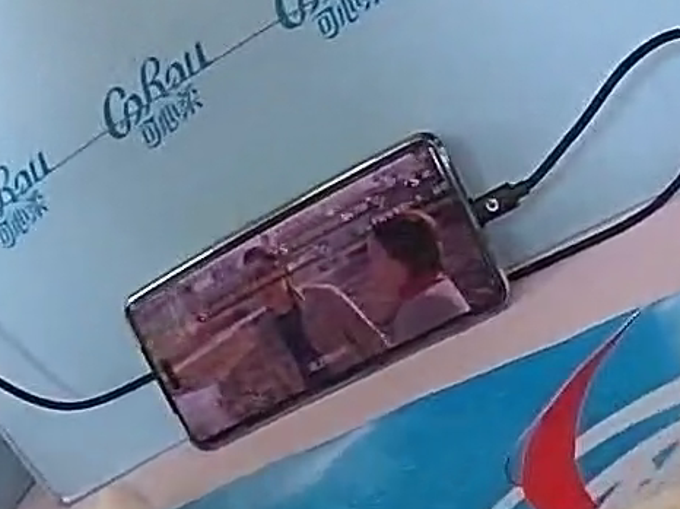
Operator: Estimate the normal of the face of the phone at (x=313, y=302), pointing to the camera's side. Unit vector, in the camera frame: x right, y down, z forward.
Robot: x=-0.36, y=0.17, z=-0.92
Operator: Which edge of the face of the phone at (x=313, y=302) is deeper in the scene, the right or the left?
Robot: Left.
